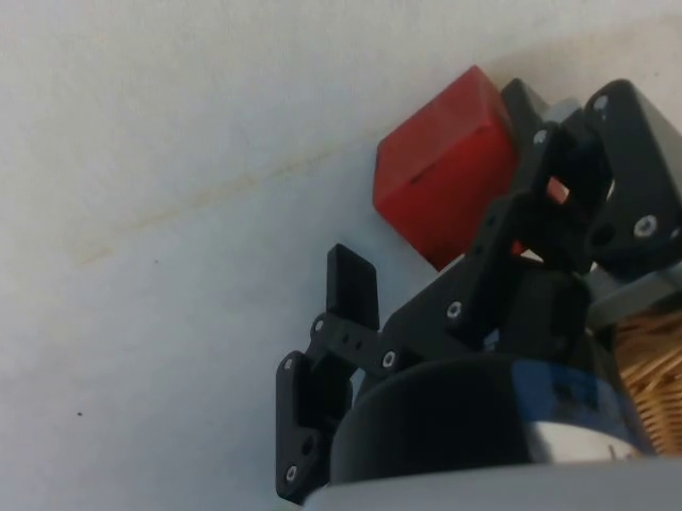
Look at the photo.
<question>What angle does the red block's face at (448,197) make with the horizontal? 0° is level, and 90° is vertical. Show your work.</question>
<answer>Normal (right, down, forward): x=-0.13, y=0.55, z=-0.82
Up: x=-0.08, y=0.56, z=-0.82
Result: 3°</answer>
